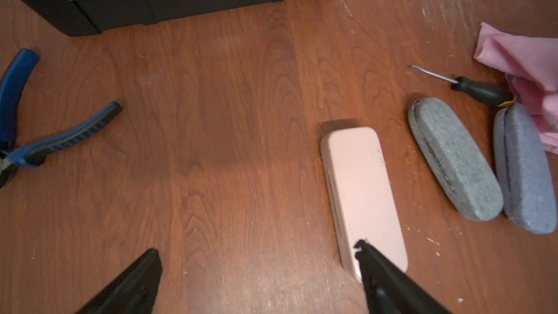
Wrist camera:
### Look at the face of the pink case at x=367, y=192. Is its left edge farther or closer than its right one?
Closer

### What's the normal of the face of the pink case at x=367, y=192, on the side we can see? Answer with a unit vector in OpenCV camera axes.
(0.20, -0.11, -0.97)

